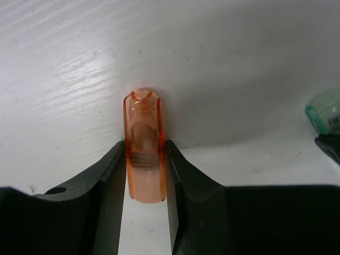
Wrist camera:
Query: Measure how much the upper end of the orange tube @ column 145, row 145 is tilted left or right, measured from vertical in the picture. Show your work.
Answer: Ends: upper column 141, row 89; lower column 149, row 203
Result: 4° left
